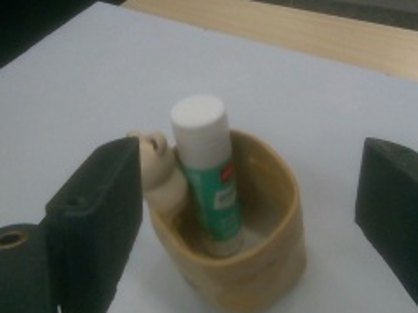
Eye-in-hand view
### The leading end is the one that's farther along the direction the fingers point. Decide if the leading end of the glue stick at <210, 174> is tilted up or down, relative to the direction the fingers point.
down

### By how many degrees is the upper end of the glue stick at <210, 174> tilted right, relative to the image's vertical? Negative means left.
-12

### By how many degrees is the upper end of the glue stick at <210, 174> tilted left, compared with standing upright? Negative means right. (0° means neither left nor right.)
-5

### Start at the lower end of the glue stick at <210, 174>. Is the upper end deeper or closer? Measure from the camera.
closer

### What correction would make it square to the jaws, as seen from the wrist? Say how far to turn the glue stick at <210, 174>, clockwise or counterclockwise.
turn it 10 degrees clockwise

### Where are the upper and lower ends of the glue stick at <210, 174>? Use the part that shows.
<194, 96> and <227, 255>

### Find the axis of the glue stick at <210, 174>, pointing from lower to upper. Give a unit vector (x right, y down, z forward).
x=-0.16, y=-0.78, z=-0.60

